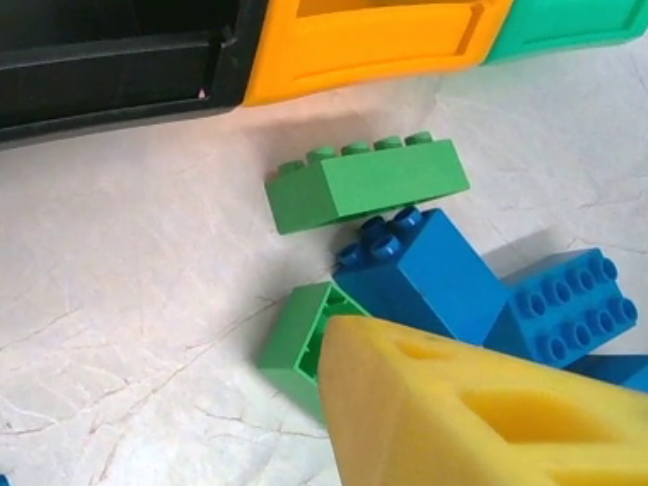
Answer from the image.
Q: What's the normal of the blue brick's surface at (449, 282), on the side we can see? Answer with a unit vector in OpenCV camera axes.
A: x=0.63, y=-0.19, z=-0.75
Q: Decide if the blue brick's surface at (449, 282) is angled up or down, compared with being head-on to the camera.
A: up
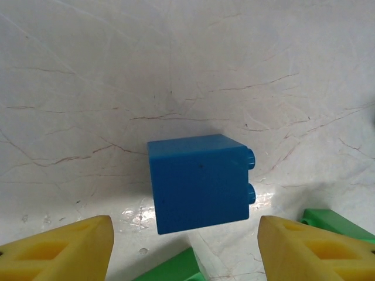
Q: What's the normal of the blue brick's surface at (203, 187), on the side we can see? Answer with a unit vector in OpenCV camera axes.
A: x=0.16, y=0.17, z=-0.97
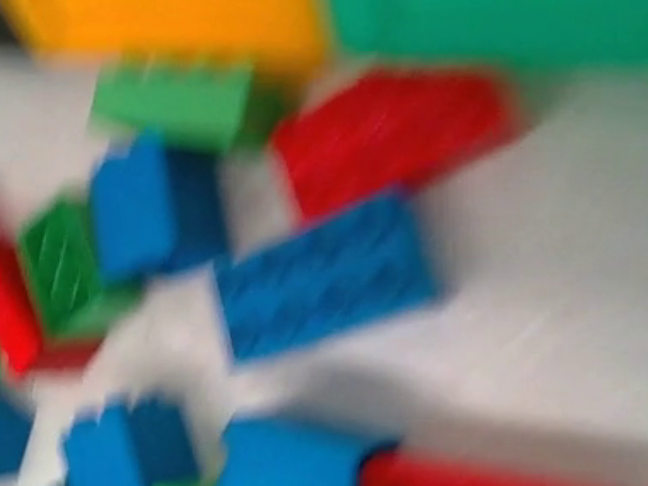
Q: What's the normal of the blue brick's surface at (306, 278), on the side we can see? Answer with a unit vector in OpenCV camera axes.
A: x=-0.47, y=-0.18, z=-0.86
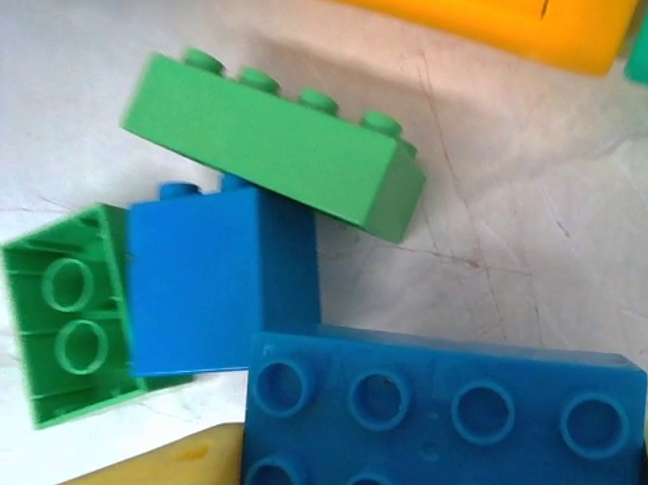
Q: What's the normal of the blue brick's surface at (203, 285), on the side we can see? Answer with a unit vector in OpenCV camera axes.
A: x=-0.37, y=-0.12, z=-0.92
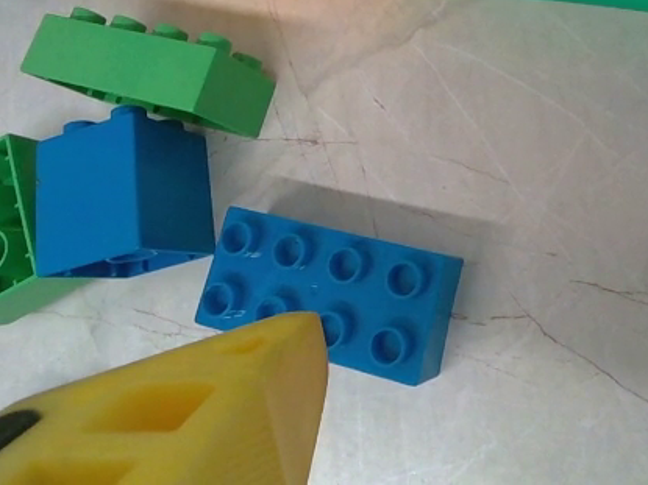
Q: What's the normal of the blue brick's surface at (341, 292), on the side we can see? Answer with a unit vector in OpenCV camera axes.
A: x=-0.43, y=-0.14, z=-0.89
